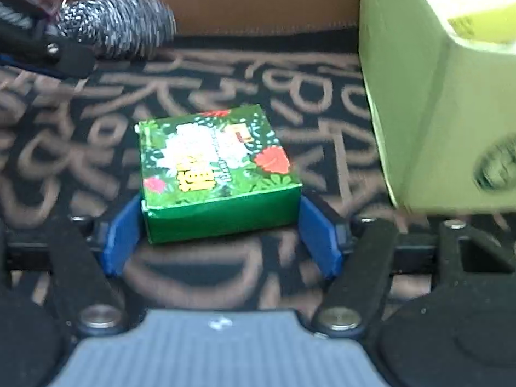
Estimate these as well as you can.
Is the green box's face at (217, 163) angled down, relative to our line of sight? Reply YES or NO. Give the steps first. Normal (right, down, forward): (0.02, -0.64, -0.77)
Result: NO
